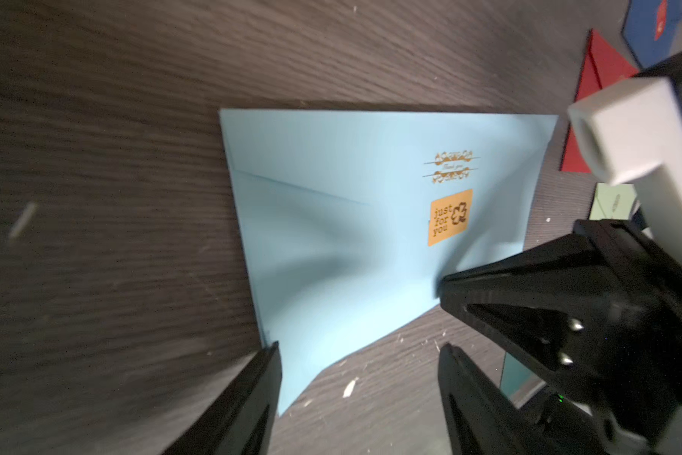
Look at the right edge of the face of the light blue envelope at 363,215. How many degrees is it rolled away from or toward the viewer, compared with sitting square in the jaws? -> away by 33°
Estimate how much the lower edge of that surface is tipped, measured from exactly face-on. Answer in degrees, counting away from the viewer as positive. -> 15
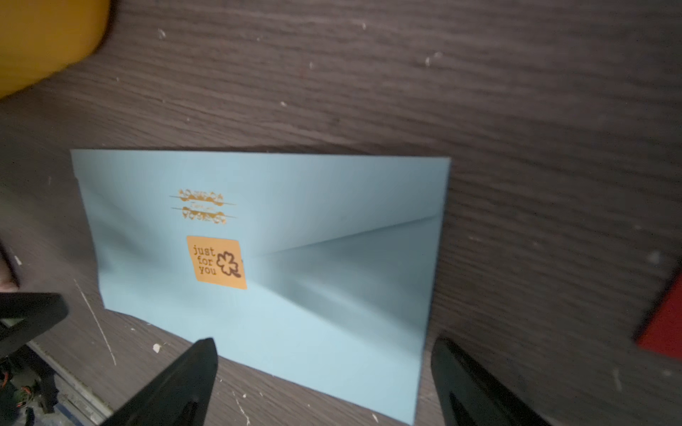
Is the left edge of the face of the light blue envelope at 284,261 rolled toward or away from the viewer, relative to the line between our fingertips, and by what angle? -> away by 21°
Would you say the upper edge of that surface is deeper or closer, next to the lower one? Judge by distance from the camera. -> closer
